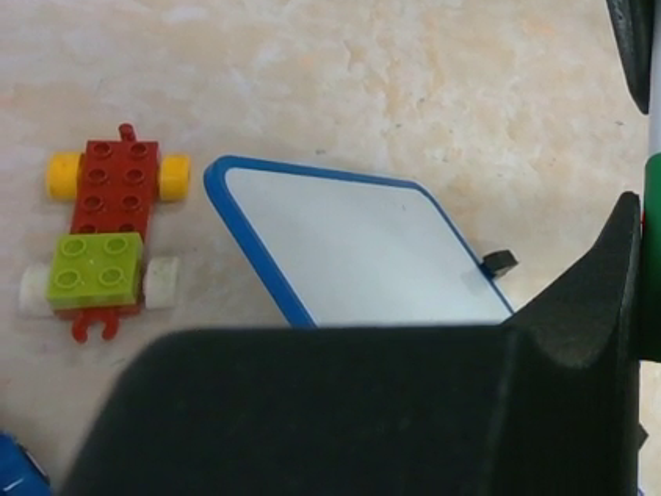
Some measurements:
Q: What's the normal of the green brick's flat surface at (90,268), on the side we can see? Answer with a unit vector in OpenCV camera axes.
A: x=0.09, y=-0.33, z=-0.94
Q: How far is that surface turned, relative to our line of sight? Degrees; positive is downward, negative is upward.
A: -19
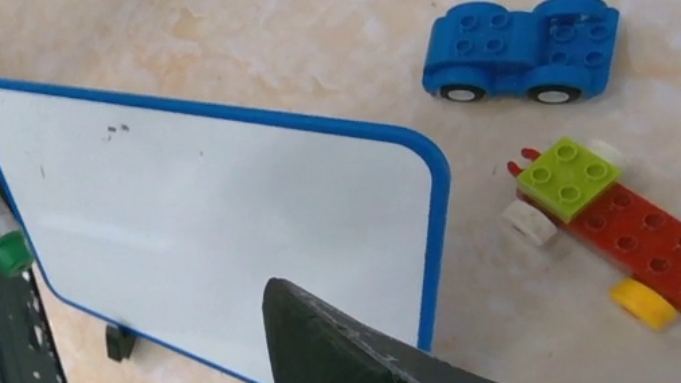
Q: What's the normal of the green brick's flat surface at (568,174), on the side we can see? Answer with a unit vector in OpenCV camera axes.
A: x=-0.25, y=-0.29, z=-0.92
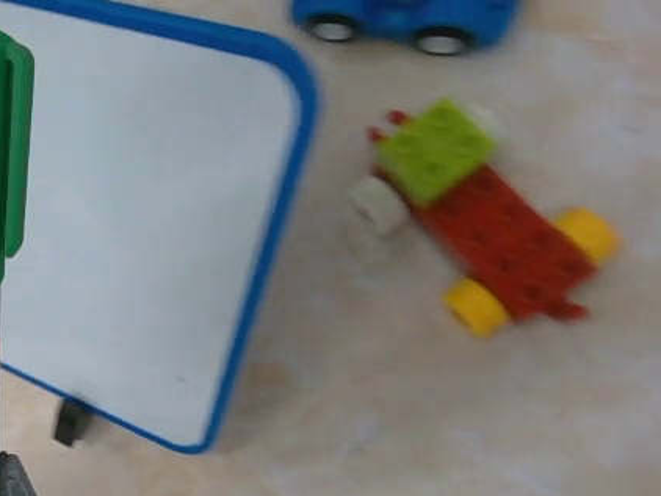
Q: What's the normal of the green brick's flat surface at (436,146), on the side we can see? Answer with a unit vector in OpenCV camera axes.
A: x=-0.02, y=-0.22, z=-0.98
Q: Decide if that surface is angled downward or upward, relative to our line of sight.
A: Up
